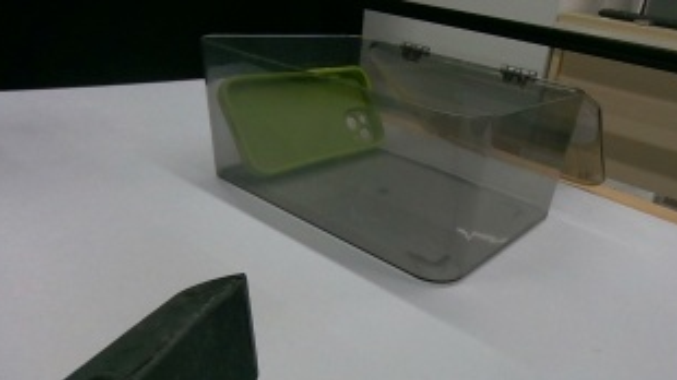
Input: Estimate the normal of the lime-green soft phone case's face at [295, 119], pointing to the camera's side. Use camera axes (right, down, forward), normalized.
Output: x=-0.71, y=0.25, z=-0.65
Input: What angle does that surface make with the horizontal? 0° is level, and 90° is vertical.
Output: 89°.
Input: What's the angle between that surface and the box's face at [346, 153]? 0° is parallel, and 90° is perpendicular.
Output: 0°.
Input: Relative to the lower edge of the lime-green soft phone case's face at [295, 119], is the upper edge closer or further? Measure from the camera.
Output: Closer.
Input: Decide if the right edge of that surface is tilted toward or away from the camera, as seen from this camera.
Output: Toward the camera.
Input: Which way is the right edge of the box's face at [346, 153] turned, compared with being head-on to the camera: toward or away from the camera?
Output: Toward the camera.
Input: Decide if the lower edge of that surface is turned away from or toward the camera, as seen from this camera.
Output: Away from the camera.
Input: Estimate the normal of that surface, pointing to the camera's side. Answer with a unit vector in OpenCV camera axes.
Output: x=-0.71, y=0.26, z=-0.66
